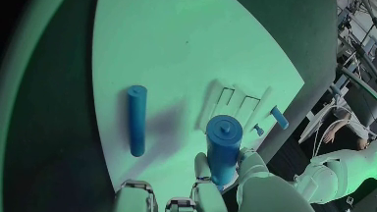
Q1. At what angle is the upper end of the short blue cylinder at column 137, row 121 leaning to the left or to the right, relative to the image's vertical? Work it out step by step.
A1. Ends: upper column 138, row 85; lower column 138, row 156
Result: 0°

